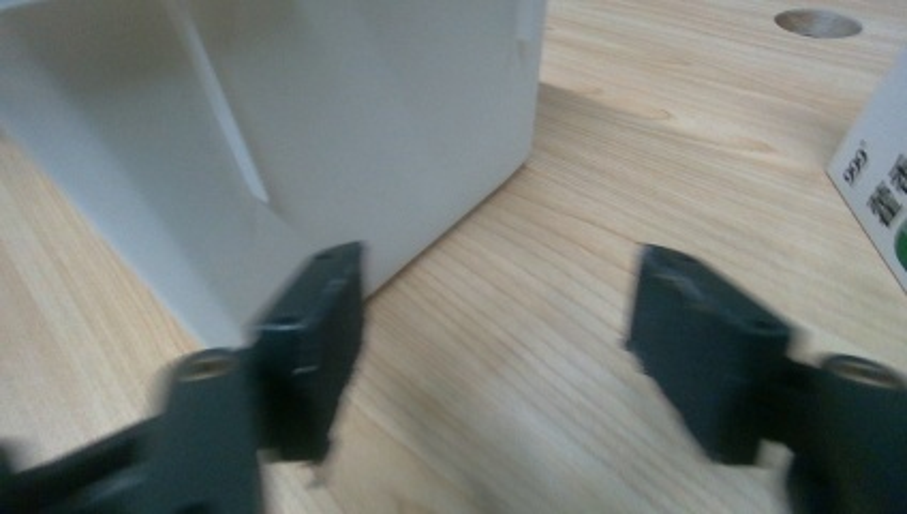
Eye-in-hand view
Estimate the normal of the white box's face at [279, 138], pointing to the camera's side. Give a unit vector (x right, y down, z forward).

(0.75, 0.45, -0.48)

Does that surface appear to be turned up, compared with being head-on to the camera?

No.

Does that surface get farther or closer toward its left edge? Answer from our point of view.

Closer.

